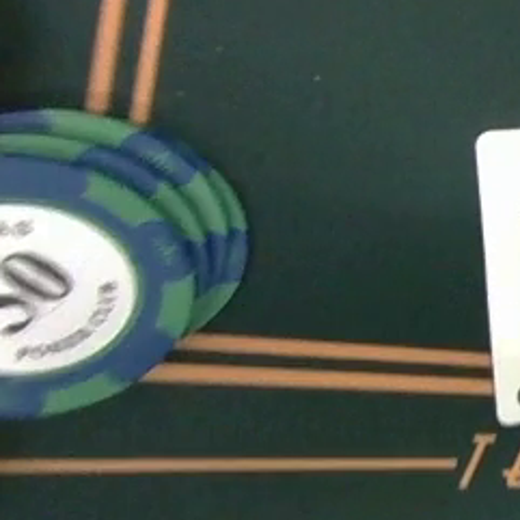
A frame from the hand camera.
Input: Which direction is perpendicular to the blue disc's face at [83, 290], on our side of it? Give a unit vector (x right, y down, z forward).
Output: x=0.09, y=0.26, z=-0.96
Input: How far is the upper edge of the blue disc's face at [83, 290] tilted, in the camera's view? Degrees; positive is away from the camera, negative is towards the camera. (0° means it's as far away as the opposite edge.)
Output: -17
